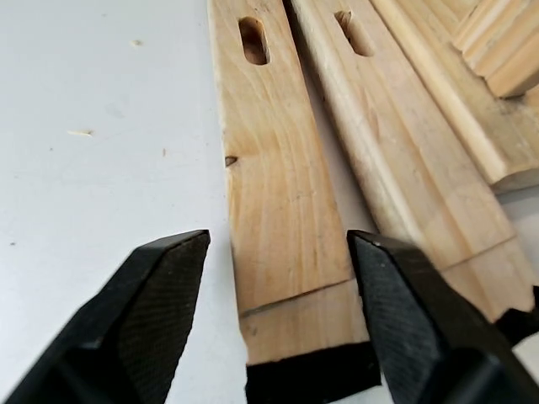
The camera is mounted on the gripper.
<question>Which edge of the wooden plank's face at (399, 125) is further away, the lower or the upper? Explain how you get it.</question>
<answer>Normal (right, down, forward): [-0.05, -0.41, -0.91]
Result: the upper edge</answer>
